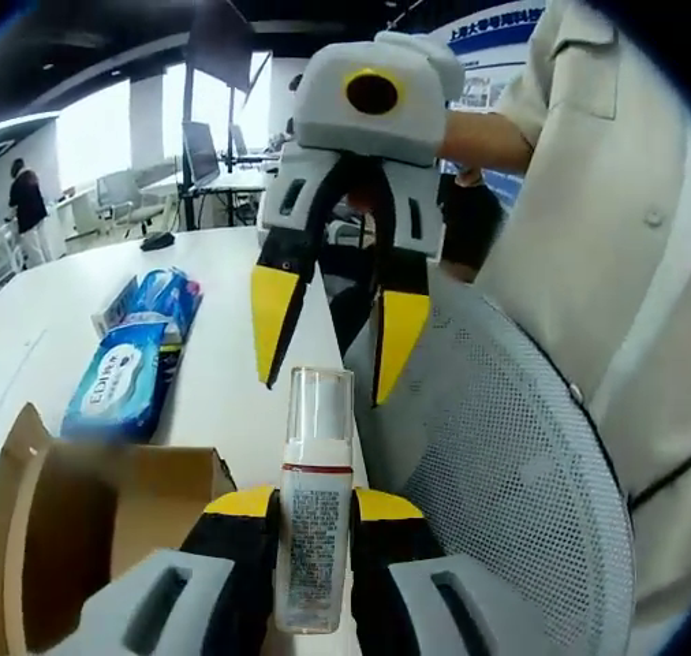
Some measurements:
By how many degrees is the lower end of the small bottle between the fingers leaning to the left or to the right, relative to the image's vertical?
3° left
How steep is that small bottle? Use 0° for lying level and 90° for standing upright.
26°
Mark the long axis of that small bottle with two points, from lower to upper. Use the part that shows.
(307, 633) and (322, 369)
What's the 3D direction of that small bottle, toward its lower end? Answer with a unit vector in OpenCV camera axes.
[-0.01, 0.90, -0.44]
